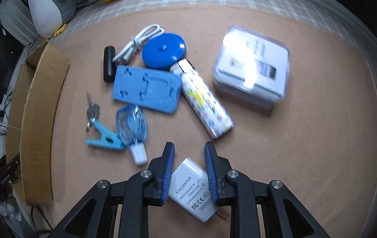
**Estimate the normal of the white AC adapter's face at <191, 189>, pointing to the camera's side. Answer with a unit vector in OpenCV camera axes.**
x=-0.18, y=-0.43, z=-0.88

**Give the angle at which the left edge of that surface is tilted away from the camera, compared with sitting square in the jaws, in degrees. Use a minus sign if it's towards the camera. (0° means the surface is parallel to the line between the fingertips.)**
10

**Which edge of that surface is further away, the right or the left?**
left

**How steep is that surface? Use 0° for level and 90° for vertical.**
14 deg

